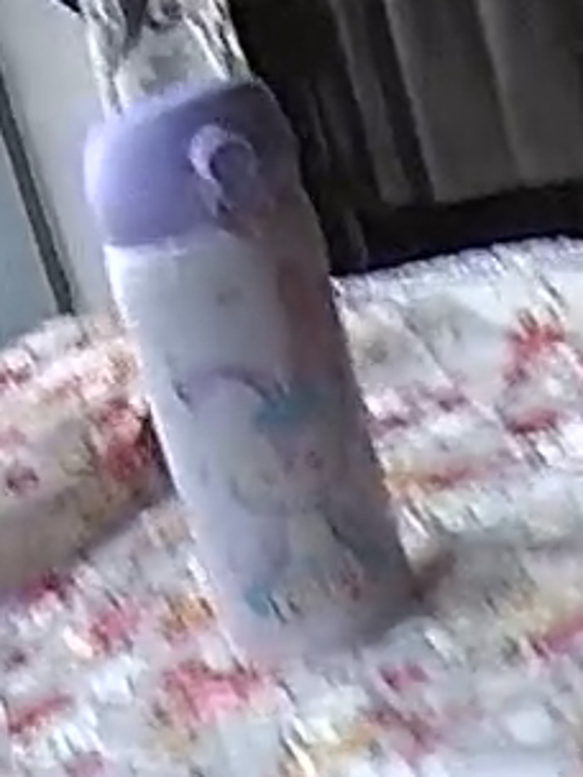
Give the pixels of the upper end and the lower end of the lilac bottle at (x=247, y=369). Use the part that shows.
(x=171, y=87) and (x=332, y=653)
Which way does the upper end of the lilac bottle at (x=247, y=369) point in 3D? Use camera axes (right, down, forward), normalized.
(-0.28, -0.92, -0.27)
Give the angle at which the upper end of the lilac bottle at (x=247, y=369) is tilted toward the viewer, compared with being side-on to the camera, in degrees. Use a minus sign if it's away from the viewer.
15
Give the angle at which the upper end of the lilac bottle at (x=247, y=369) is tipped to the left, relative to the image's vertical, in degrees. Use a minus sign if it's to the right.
16
